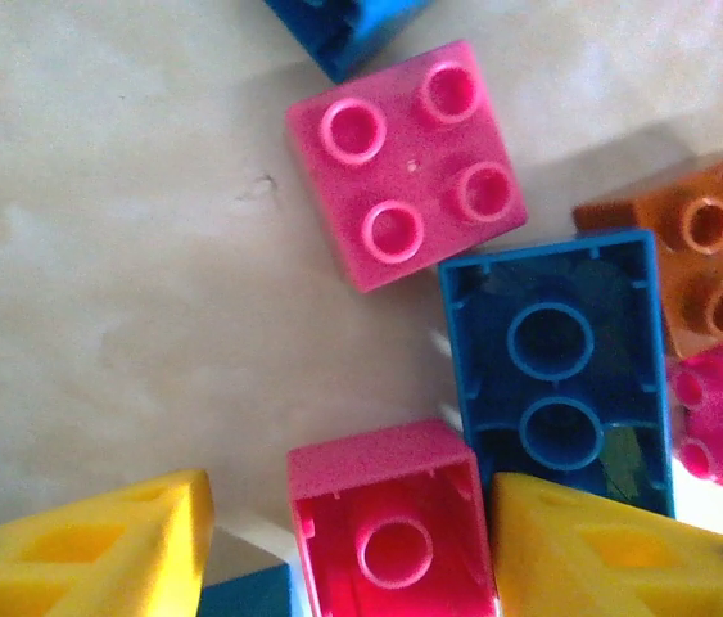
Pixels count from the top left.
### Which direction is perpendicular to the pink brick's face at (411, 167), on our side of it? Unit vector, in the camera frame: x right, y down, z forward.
(0.18, 0.19, -0.96)

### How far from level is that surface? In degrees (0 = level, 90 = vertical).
5 degrees

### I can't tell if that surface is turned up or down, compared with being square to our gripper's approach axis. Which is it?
Up

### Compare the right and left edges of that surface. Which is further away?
Right

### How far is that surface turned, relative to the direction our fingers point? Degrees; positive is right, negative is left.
9

